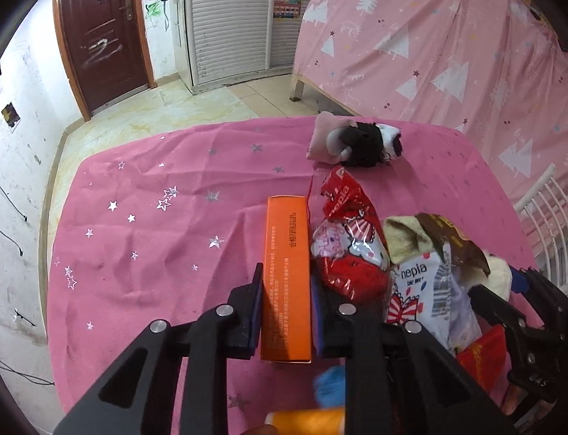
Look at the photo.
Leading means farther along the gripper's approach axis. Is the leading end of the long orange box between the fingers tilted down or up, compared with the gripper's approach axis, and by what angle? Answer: 37° up.
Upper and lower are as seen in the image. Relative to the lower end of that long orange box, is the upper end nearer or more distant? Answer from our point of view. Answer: More distant.
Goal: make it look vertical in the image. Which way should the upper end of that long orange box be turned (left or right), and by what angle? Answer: 0°.
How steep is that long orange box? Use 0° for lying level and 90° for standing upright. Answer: 5°.
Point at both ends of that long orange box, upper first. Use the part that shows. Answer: [286, 195] and [286, 362]
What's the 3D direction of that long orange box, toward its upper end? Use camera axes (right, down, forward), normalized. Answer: x=0.01, y=-0.80, z=0.60
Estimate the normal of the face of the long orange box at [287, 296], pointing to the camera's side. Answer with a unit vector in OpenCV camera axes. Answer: x=-0.04, y=-0.59, z=-0.80
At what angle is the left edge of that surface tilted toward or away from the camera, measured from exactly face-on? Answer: 2° away.
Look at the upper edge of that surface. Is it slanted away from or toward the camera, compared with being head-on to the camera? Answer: Away.
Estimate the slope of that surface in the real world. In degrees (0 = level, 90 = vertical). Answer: 9°.
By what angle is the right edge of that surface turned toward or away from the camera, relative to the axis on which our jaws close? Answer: 3° toward.
